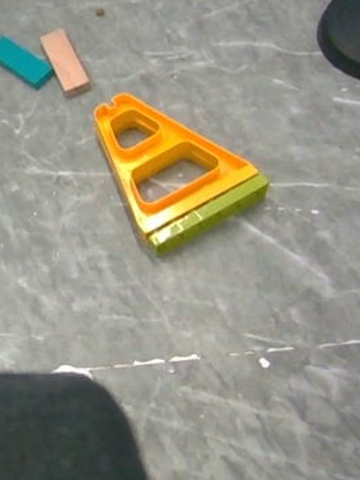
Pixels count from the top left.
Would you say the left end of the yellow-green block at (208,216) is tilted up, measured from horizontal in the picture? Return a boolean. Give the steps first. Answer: Ends: left (153,247); right (269,182)
Result: false
